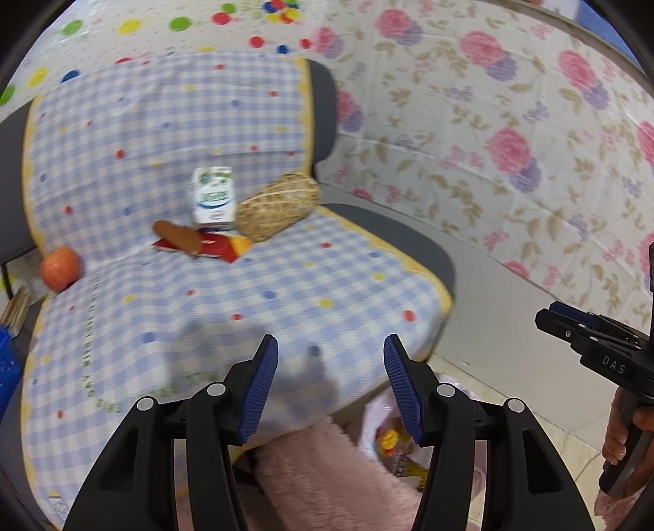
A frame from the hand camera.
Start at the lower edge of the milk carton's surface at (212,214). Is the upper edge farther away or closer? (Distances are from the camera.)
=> Farther away
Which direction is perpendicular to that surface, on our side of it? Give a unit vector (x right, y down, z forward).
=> [0.47, -0.37, -0.80]
